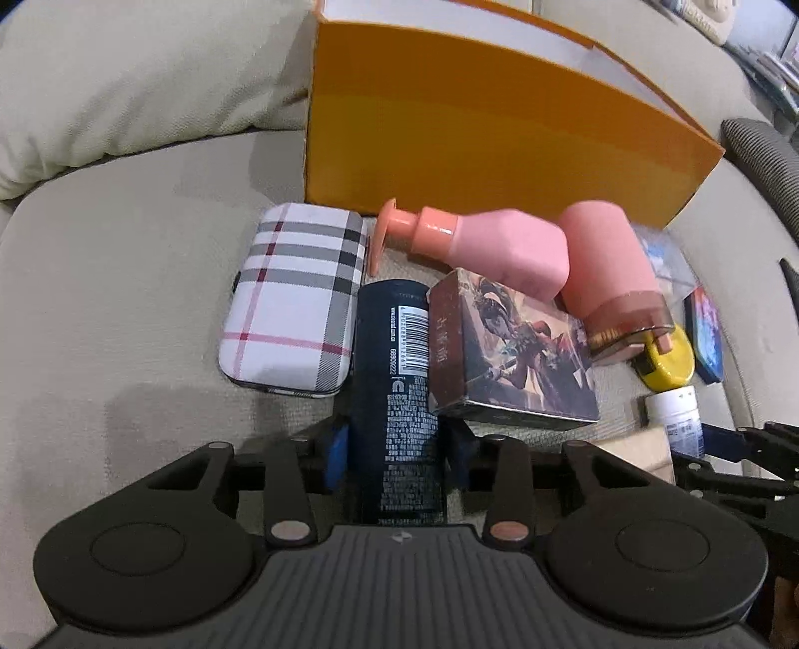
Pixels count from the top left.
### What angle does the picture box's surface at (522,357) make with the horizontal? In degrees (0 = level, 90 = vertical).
22°

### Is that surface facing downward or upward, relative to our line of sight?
upward

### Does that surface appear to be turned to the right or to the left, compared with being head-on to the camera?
to the right

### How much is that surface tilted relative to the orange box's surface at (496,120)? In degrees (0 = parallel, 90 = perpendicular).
83°

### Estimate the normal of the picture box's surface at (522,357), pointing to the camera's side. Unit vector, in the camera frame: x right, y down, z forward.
x=0.47, y=-0.38, z=-0.80

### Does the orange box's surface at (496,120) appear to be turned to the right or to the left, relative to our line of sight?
to the right

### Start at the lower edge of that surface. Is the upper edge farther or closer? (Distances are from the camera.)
closer

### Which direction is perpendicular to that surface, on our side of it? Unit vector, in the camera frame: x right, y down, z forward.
x=0.12, y=0.86, z=-0.49

